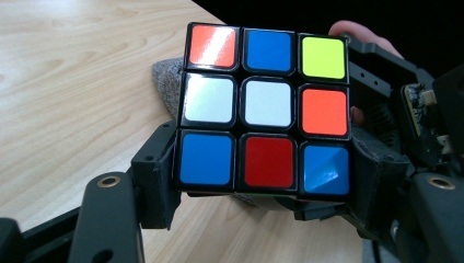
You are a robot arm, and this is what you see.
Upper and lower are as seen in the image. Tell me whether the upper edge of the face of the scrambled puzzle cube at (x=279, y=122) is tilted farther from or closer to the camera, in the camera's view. farther
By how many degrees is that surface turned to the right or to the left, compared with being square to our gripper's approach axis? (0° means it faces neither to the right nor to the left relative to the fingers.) right by 1 degree
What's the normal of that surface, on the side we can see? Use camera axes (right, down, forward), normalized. x=0.01, y=-0.10, z=-0.99
